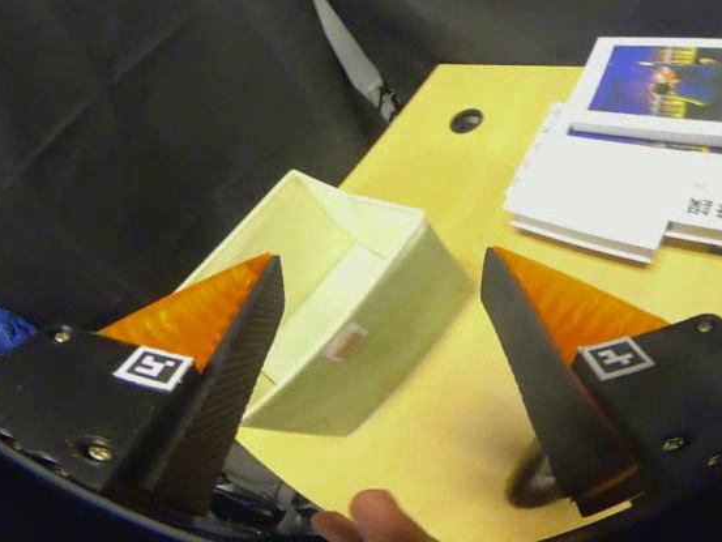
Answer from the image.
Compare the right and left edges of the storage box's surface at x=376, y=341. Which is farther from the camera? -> the right edge
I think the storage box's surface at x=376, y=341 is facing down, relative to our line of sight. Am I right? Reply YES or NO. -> YES
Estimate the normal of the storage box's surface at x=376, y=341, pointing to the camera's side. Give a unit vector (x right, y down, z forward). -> (0.67, 0.41, -0.62)
